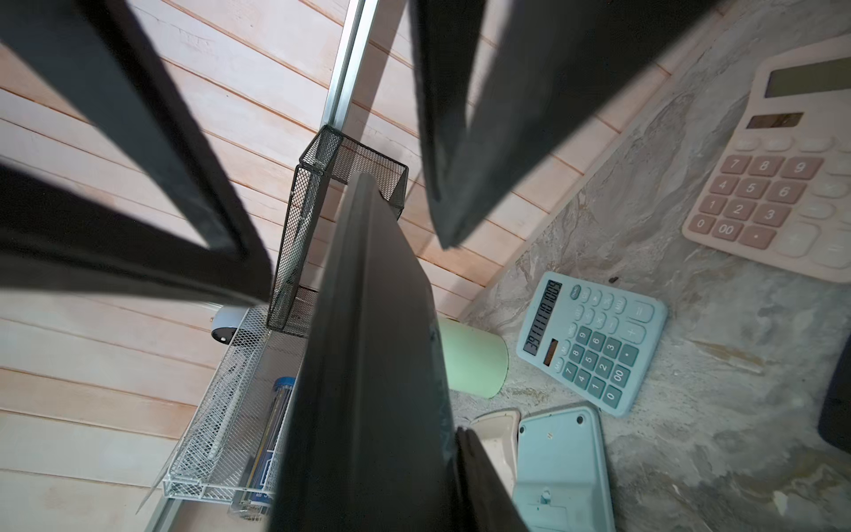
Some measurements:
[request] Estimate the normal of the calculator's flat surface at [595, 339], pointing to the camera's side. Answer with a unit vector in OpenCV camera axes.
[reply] x=-0.84, y=-0.31, z=-0.44
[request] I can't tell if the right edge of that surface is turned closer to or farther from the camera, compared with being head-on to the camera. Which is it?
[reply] closer
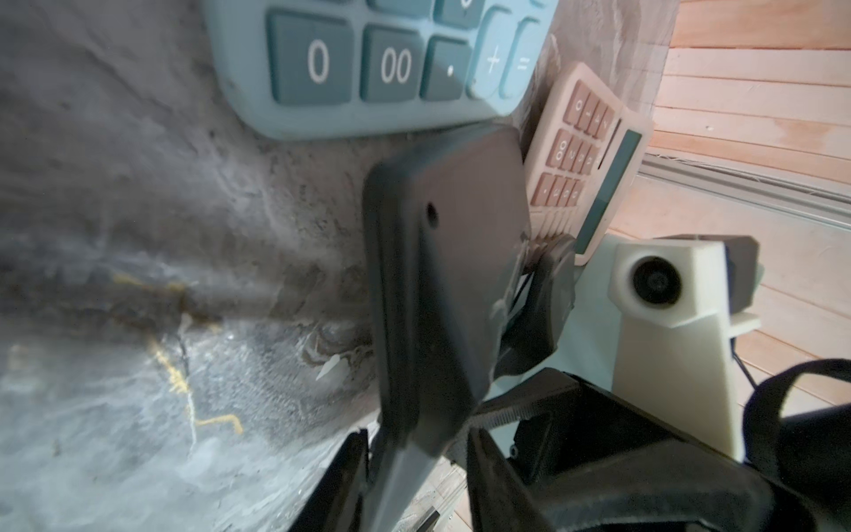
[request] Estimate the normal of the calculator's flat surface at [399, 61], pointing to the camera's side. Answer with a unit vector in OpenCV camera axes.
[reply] x=0.69, y=0.52, z=-0.50
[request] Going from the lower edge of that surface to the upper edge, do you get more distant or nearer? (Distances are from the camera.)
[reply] nearer
